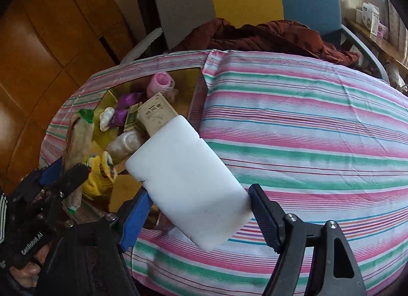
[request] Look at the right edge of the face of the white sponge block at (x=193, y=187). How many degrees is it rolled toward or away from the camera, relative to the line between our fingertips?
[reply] 1° away
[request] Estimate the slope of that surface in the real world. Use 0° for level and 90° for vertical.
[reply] 31°
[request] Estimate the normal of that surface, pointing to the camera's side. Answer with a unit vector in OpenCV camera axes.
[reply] x=0.04, y=-0.06, z=-1.00
